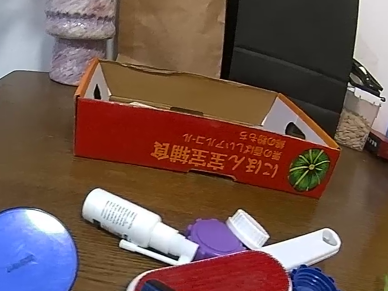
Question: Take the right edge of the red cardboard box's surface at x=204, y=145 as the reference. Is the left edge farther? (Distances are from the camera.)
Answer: no

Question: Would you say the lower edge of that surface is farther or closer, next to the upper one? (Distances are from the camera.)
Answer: farther

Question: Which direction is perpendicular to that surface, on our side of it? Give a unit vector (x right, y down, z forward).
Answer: x=0.13, y=0.46, z=-0.88

